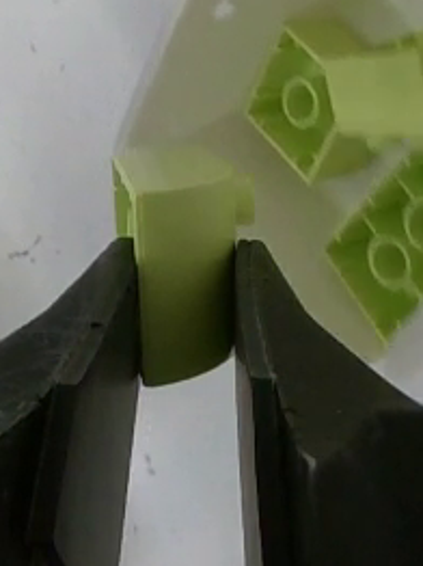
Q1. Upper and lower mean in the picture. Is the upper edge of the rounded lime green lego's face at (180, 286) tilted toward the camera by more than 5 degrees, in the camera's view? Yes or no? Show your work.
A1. Normal (right, down, forward): [0.31, 0.32, -0.89]
Result: Yes

